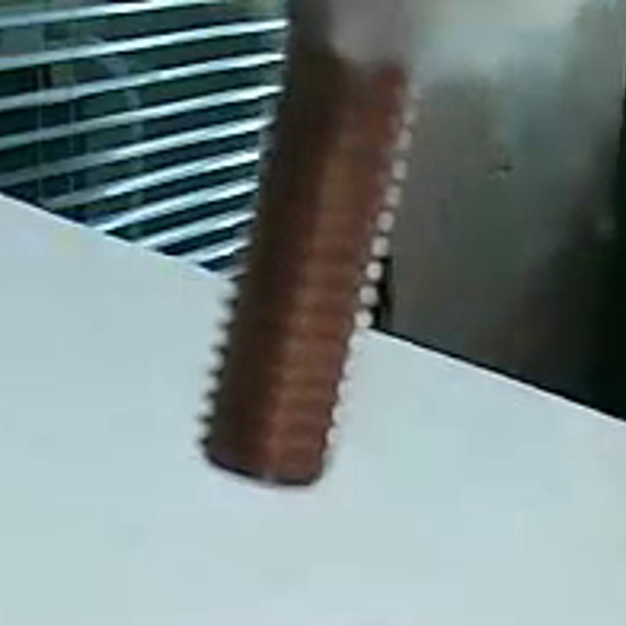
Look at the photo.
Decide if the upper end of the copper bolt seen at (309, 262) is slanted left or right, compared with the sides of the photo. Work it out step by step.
Ends: upper (358, 22); lower (264, 480)
Result: right
